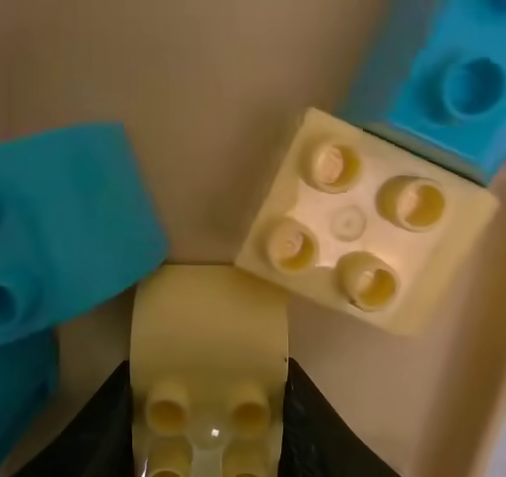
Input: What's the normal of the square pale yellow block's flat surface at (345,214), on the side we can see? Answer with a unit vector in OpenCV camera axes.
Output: [0.01, 0.17, -0.99]
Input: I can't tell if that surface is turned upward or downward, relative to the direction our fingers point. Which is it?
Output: Upward
